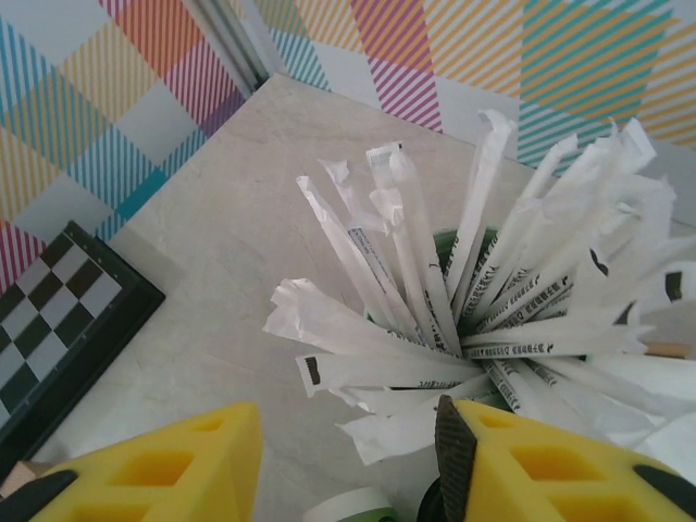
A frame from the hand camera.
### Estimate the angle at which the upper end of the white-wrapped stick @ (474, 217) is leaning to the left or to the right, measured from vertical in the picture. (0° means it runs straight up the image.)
right by 14 degrees

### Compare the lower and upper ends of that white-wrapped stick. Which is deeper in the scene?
lower

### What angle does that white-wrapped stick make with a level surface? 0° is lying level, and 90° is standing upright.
67 degrees

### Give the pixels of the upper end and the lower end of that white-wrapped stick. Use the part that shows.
(500, 111) and (449, 315)

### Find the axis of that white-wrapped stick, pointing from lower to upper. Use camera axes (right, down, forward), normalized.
x=-0.01, y=-0.71, z=-0.70

